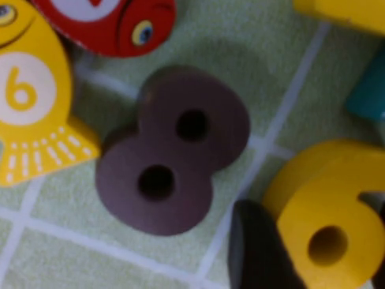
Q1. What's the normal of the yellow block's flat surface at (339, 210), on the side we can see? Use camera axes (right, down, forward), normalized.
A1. (0.18, 0.33, -0.93)

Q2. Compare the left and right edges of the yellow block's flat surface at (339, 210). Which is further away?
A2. the right edge

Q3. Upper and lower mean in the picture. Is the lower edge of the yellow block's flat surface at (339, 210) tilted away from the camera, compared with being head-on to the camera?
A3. yep

